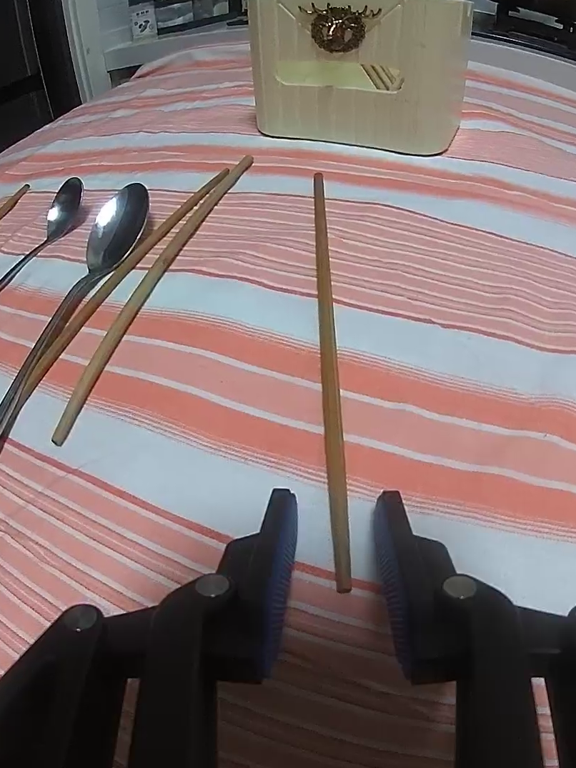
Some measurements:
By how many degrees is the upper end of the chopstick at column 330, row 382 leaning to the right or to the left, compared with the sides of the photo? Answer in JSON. {"direction": "left", "degrees": 4}
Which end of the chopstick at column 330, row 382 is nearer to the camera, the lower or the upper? Lower.
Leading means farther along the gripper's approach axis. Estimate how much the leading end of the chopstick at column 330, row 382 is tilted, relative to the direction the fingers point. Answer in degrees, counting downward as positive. -38
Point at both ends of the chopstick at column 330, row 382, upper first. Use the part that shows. column 317, row 172 and column 343, row 593
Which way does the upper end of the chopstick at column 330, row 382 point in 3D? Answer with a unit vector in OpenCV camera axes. x=0.01, y=-0.79, z=0.61
